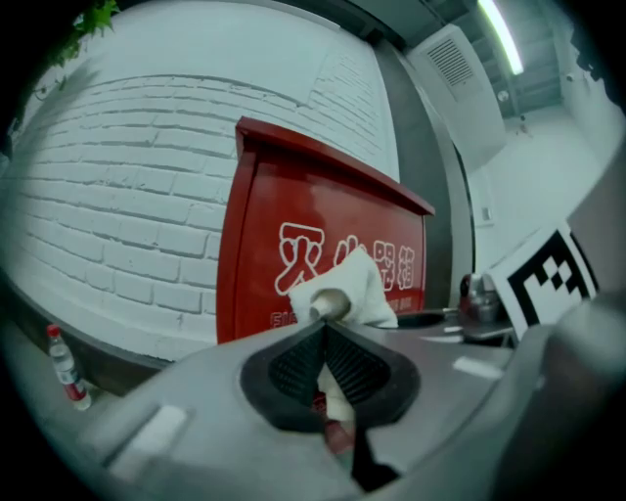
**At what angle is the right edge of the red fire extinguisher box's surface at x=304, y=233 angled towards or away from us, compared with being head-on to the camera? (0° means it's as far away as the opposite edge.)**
21° away.

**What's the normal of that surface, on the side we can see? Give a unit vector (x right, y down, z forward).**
x=0.41, y=-0.07, z=-0.91

